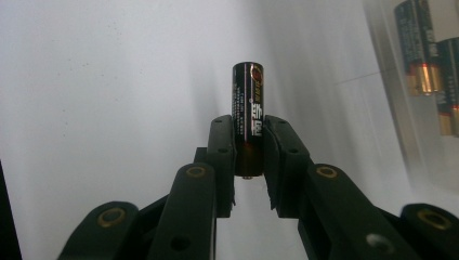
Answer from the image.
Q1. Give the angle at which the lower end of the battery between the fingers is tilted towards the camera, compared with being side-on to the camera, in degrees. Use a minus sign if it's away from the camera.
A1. 8

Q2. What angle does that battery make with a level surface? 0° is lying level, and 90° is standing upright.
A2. 2°

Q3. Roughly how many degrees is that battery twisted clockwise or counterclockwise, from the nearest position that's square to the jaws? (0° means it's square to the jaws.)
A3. 1° counterclockwise

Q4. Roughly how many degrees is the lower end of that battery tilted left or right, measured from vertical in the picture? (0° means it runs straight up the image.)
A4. 1° right

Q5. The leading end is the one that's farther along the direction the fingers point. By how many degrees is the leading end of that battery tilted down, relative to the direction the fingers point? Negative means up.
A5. -67

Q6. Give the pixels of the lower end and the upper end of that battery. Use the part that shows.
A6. 249,177 and 247,62

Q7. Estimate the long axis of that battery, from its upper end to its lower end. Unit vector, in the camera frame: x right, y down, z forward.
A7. [0.01, 1.00, -0.09]

